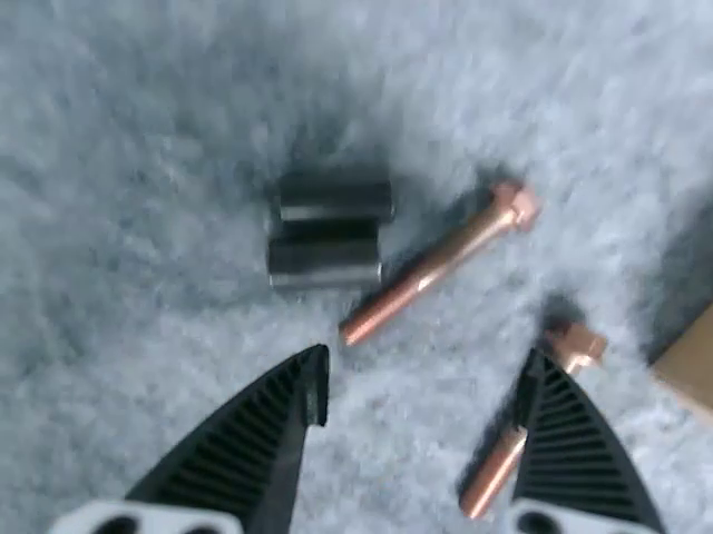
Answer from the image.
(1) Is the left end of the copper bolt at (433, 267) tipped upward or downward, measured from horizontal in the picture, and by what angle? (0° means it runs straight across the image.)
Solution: down by 39°
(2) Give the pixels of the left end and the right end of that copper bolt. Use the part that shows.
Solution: (343, 339) and (529, 190)
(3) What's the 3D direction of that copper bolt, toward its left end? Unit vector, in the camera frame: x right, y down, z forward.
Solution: [-0.77, 0.63, 0.12]
